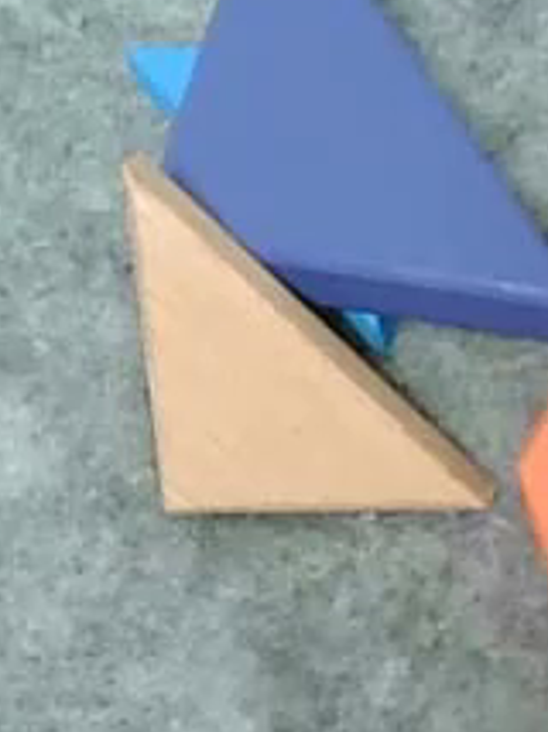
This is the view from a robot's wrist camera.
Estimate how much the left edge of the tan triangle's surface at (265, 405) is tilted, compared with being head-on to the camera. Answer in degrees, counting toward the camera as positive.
-10
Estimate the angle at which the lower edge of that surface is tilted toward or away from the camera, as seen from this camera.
toward by 3°
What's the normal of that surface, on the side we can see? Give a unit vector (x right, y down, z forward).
[-0.17, -0.08, -0.98]
